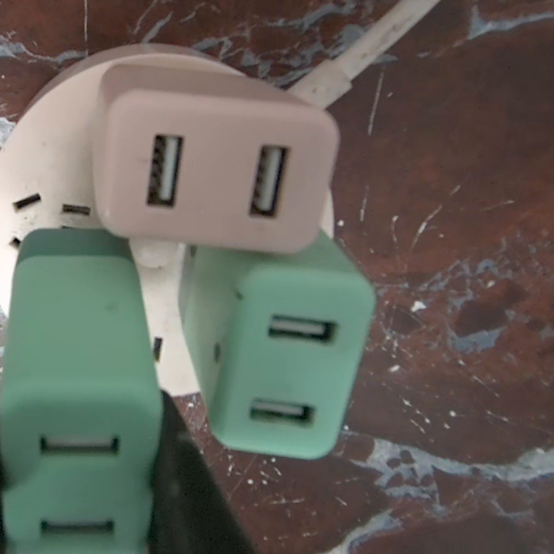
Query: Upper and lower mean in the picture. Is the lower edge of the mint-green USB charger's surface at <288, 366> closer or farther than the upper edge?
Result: farther
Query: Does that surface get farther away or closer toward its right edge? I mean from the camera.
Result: farther away
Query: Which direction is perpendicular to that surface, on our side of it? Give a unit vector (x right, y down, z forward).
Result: (0.29, 0.49, -0.82)
